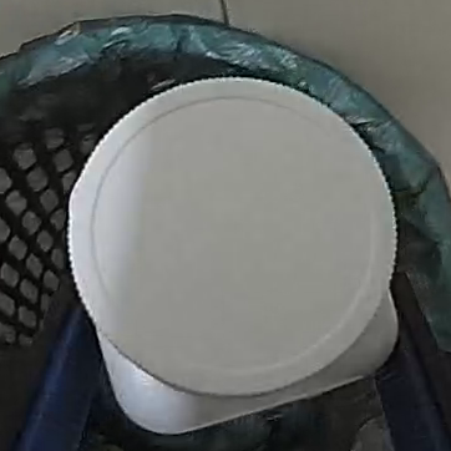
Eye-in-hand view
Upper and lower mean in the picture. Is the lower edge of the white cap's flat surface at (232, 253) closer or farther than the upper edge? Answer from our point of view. Closer.
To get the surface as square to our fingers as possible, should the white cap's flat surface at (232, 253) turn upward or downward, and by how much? Turn it 41 deg down.
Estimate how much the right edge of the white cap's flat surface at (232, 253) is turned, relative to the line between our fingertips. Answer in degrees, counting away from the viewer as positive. -1
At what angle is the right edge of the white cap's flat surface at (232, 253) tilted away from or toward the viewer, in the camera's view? 1 deg toward.
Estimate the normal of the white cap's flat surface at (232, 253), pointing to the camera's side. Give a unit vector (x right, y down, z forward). x=-0.03, y=-0.30, z=-0.95
